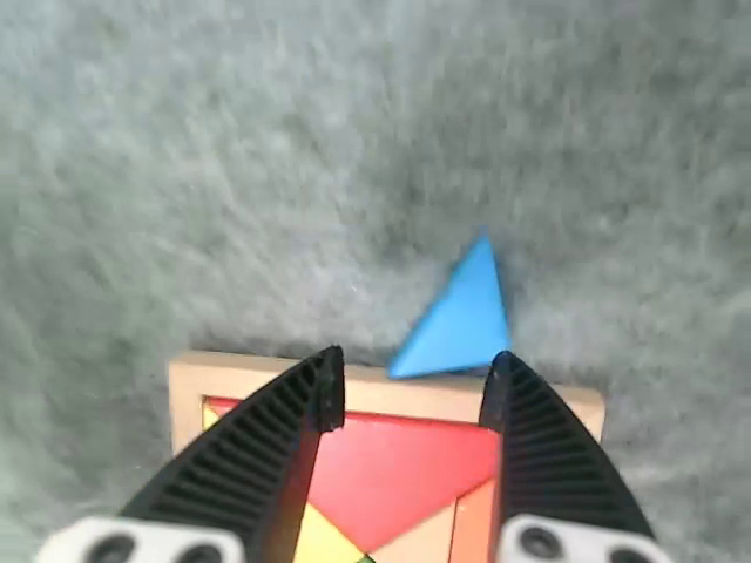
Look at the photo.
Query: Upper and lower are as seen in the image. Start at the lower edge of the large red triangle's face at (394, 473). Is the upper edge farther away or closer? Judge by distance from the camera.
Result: Closer
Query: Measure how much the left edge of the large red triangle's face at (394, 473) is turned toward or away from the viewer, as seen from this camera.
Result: Away by 6°
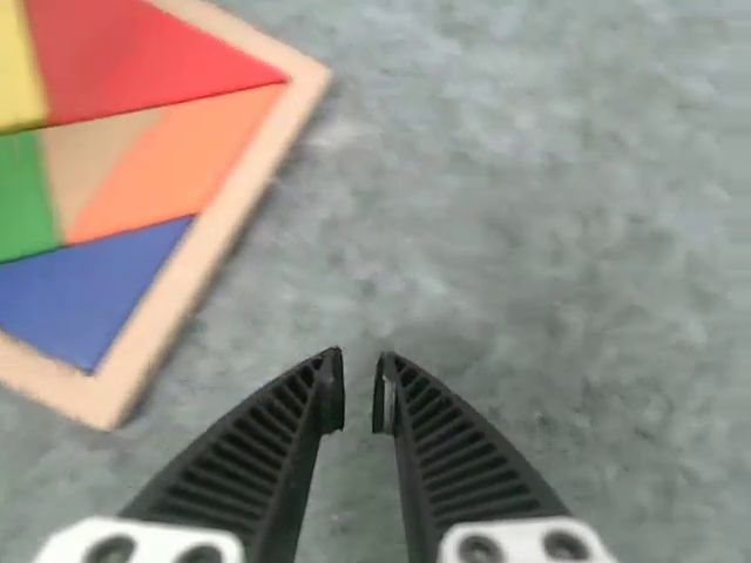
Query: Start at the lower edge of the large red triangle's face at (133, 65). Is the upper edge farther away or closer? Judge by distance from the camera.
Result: Farther away
